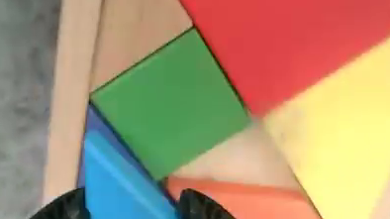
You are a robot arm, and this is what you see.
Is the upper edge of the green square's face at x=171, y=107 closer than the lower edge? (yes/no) yes
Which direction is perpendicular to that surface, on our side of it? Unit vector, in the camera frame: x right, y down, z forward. x=0.19, y=0.39, z=-0.90
